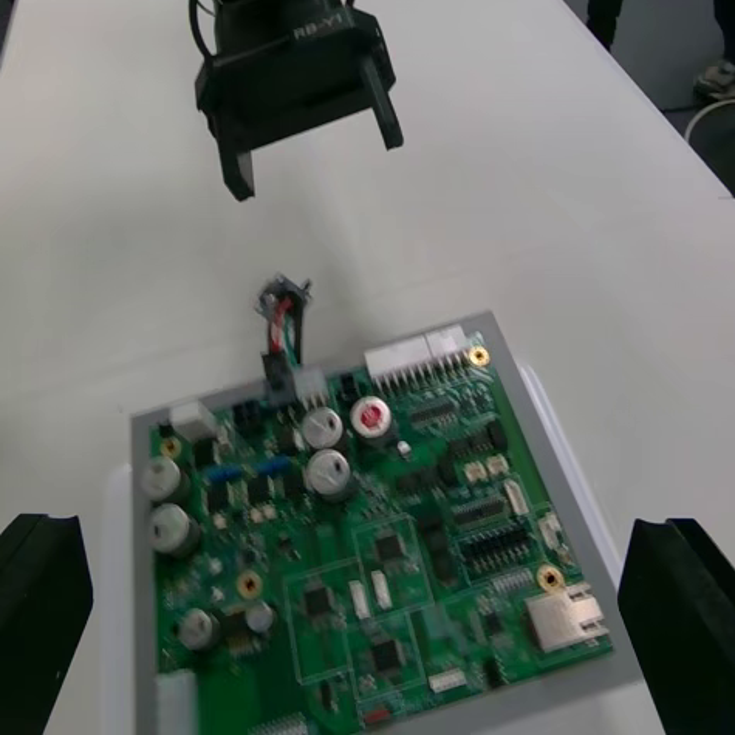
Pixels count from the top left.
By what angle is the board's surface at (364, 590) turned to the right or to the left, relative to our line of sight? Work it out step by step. Normal (right, down, forward): x=-0.16, y=-0.39, z=-0.91
Result: left by 9°
